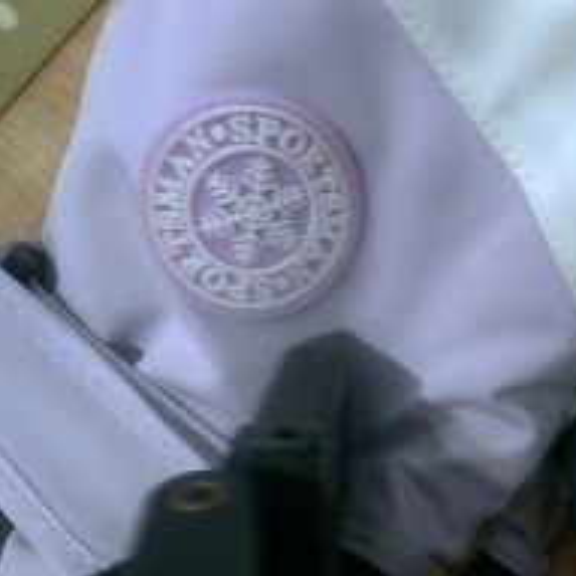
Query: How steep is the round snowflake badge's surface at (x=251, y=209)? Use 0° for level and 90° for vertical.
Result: 43°
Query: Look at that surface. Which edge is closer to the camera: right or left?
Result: right
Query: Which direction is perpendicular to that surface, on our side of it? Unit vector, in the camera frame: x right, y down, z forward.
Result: (-0.12, 0.11, -0.99)
